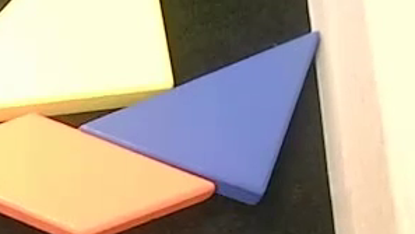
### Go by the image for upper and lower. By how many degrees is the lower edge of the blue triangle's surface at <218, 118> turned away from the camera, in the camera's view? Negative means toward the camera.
-35

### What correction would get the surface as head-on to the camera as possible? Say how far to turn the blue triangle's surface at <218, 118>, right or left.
Turn it 13° left

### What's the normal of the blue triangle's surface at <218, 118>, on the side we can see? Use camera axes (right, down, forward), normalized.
x=0.18, y=-0.56, z=-0.81

